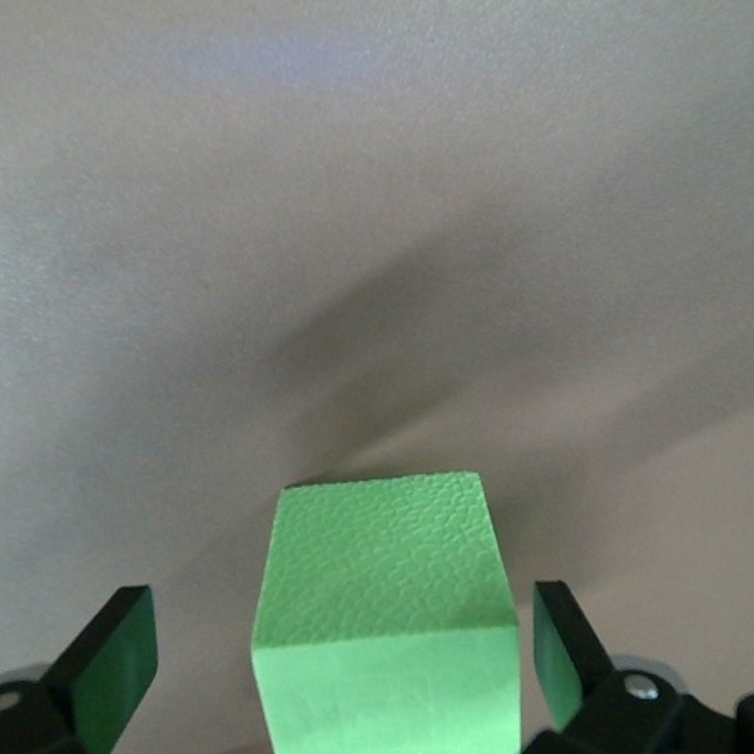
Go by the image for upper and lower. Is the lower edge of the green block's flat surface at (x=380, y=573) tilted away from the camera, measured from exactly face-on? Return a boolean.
false
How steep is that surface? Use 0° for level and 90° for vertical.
89 degrees
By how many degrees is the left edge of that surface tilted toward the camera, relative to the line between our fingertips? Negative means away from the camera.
-4
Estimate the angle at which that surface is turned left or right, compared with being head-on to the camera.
7 degrees left
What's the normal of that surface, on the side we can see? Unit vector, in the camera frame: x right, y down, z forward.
[-0.08, -0.91, -0.40]
